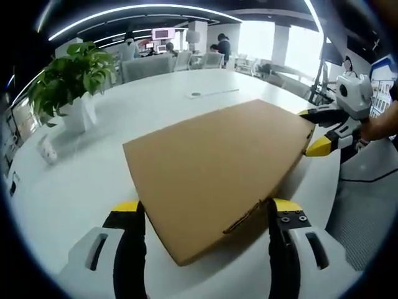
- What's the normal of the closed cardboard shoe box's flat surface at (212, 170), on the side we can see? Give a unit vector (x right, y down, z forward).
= [-0.02, -0.75, -0.66]
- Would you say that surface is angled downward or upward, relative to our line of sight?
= upward
